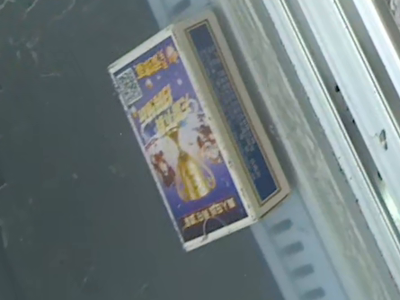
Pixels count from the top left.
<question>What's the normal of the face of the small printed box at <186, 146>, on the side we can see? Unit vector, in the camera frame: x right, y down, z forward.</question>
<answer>x=-0.76, y=0.44, z=-0.47</answer>
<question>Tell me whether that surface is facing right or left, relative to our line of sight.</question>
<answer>left</answer>
